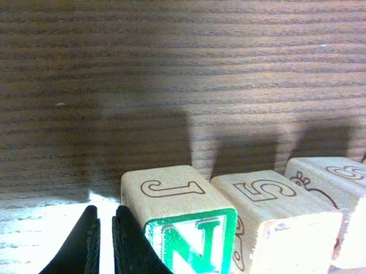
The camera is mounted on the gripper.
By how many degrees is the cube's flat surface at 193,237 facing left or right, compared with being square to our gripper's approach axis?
Right by 10 deg
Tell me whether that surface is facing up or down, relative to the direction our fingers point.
Up
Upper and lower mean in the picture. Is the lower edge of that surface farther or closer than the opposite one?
Farther
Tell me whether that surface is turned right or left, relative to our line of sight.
Right
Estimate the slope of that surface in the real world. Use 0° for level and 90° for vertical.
4 deg
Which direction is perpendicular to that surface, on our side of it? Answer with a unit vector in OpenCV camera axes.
x=0.43, y=0.26, z=-0.87
